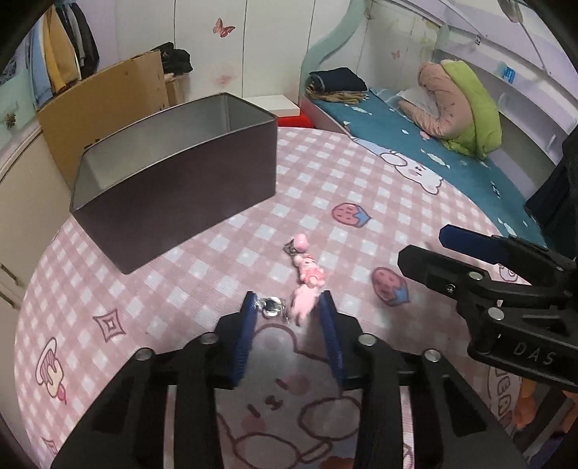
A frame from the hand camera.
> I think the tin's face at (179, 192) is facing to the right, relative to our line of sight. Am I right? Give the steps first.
Normal (right, down, forward): [0.61, 0.65, -0.45]
Result: Yes
